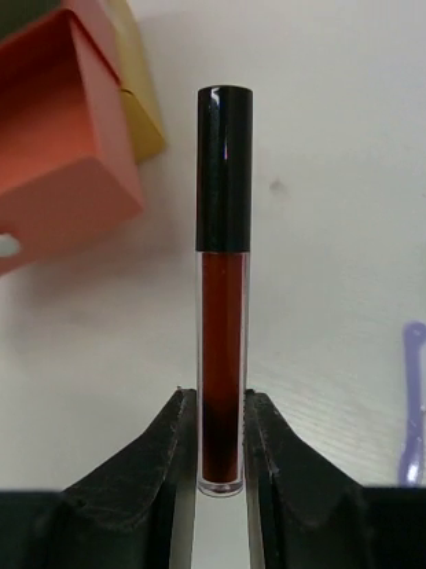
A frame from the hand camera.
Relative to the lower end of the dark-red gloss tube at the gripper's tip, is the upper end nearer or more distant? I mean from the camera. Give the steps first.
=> Ends: upper (225, 85); lower (220, 495)
Axis, lower to upper (right, down, forward): (0.01, -0.99, -0.13)
Result: Nearer
